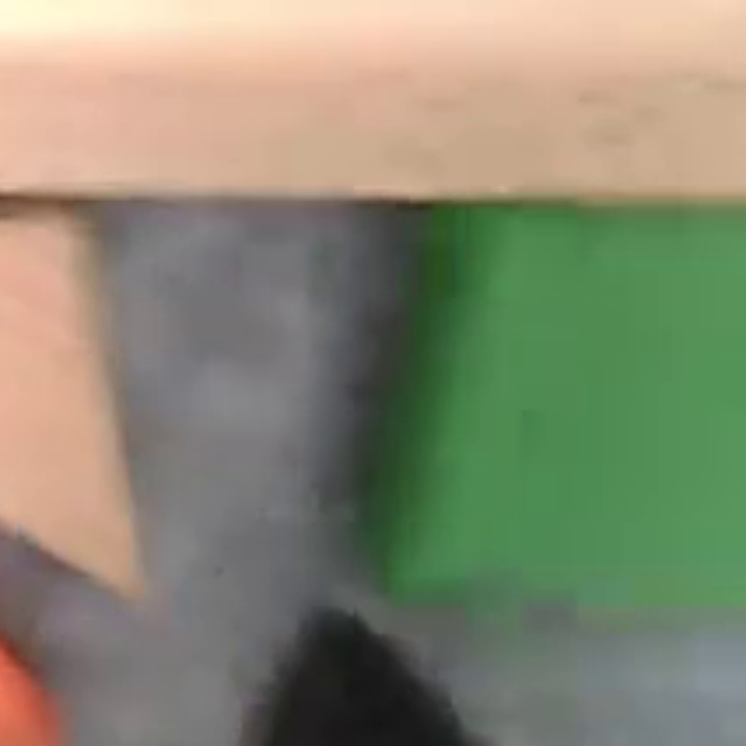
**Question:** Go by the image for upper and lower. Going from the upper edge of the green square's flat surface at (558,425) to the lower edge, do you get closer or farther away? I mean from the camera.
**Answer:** Farther away.

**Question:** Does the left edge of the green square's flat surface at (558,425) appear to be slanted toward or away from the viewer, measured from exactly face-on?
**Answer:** Toward the viewer.

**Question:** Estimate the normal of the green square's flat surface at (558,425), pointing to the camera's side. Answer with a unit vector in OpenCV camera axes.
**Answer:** [0.34, 0.48, -0.81]

